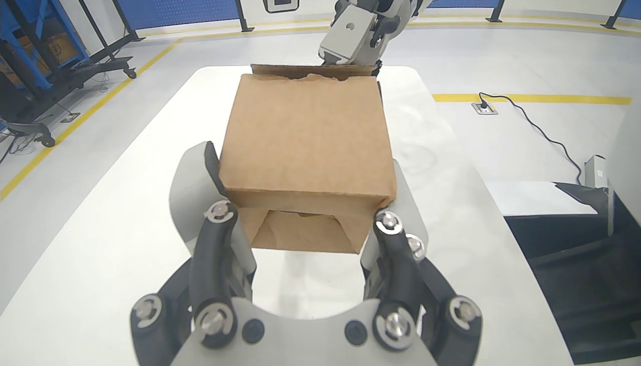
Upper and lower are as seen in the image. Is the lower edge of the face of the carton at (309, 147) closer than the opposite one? yes
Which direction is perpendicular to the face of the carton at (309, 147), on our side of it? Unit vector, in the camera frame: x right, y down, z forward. (0.05, -0.39, -0.92)
